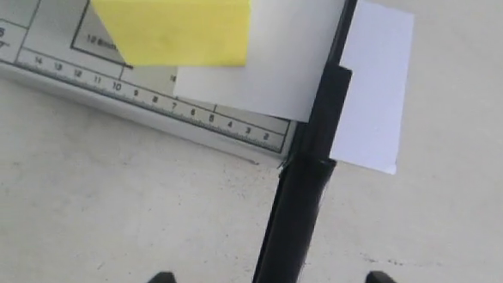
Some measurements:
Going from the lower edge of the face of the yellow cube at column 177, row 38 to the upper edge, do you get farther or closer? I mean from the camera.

Closer.

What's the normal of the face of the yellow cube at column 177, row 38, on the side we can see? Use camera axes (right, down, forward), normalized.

x=0.04, y=0.97, z=-0.23

